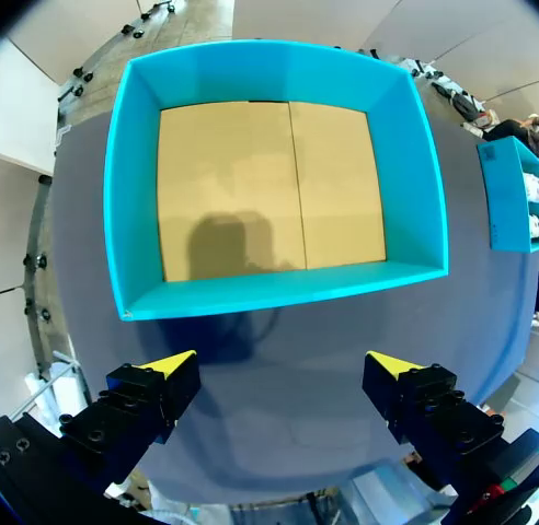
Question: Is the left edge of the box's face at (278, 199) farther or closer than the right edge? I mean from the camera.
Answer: closer

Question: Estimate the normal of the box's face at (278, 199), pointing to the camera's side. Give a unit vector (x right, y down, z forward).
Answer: x=0.13, y=0.09, z=-0.99

